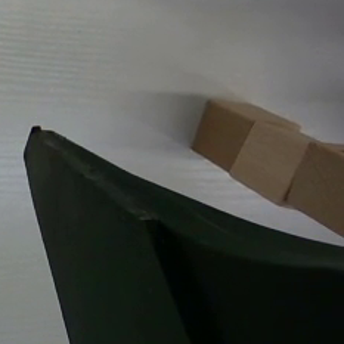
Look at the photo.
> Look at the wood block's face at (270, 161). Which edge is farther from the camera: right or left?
left
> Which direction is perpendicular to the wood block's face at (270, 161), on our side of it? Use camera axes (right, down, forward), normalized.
x=-0.74, y=-0.11, z=-0.67
